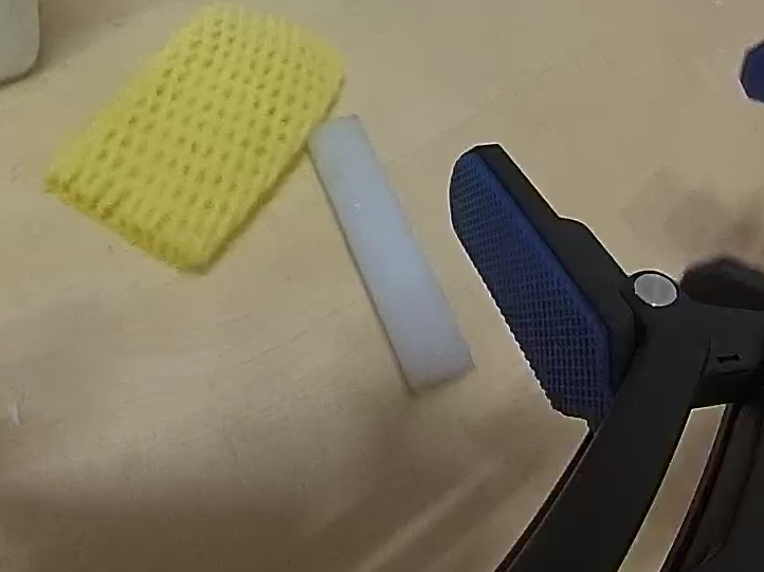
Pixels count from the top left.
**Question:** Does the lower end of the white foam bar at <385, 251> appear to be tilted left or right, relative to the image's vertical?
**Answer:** Right.

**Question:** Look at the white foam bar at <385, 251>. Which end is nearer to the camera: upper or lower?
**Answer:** The lower end.

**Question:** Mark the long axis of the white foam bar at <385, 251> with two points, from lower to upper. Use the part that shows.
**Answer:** <445, 384> and <322, 116>

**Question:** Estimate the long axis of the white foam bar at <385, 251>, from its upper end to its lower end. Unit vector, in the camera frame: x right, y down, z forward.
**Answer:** x=0.39, y=0.86, z=-0.32

